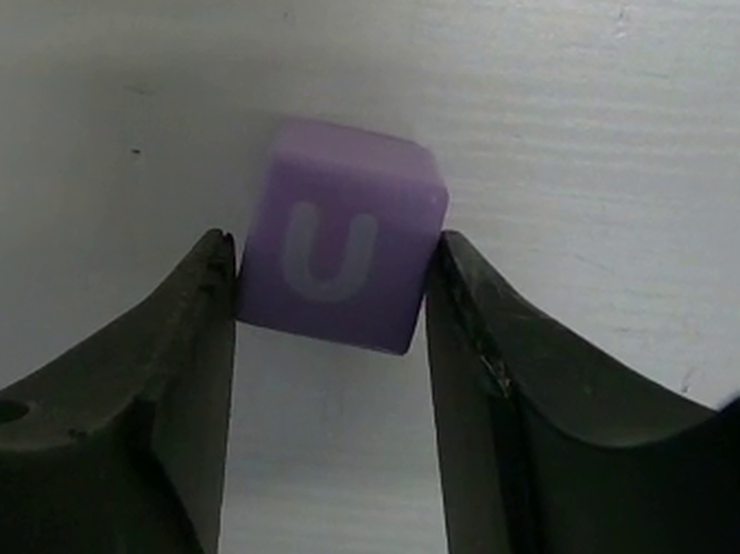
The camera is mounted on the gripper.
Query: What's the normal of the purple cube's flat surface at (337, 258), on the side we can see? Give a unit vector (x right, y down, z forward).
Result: (0.01, 0.40, -0.92)
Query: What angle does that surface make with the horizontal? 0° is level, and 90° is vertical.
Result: 2 degrees
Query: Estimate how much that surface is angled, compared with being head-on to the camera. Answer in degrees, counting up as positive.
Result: -22
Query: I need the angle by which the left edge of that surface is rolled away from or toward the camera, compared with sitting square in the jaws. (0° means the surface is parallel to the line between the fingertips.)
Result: away by 2 degrees
